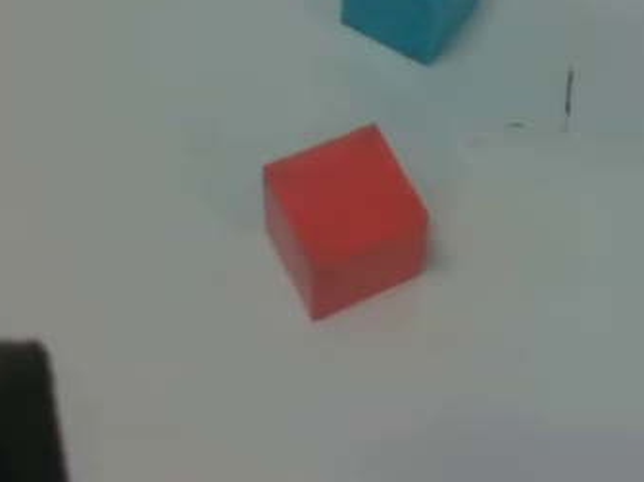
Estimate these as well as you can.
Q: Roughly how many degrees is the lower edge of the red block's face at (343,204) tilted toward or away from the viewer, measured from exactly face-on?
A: Toward the viewer by 27 degrees
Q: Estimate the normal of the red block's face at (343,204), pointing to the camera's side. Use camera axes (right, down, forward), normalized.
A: (0.00, -0.43, -0.90)
